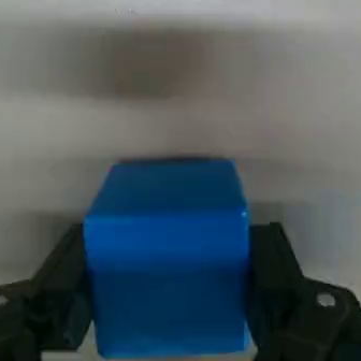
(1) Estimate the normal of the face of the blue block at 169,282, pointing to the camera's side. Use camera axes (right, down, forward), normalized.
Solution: x=-0.01, y=0.34, z=-0.94
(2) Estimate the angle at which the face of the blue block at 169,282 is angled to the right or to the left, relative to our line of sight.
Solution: 2 degrees left
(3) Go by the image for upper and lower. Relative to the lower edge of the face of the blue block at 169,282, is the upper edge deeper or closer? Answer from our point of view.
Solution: closer
